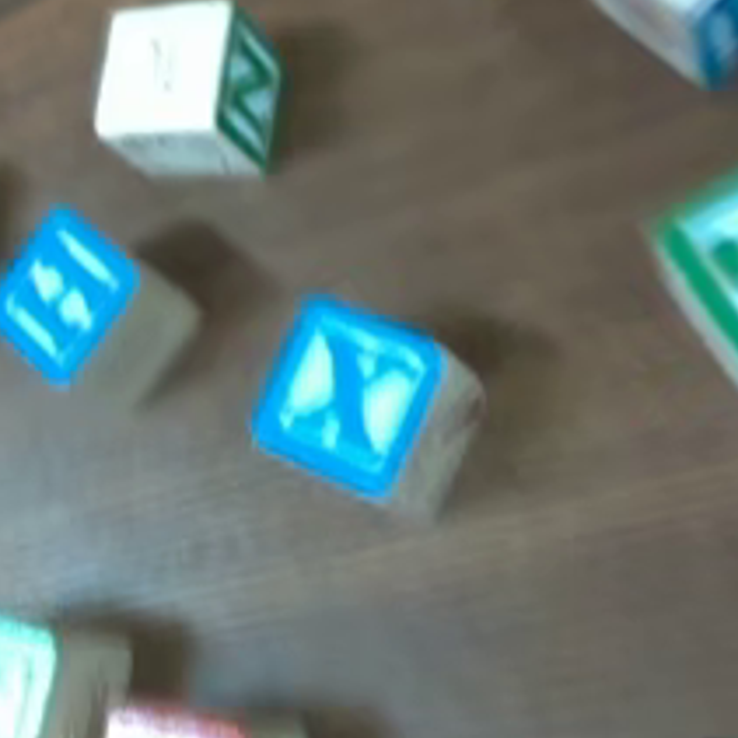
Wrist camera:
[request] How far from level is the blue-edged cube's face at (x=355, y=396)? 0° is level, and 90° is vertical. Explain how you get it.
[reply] Normal (right, down, forward): x=-0.31, y=-0.24, z=-0.92
Up: x=-0.32, y=-0.23, z=-0.92
Result: 1 deg.
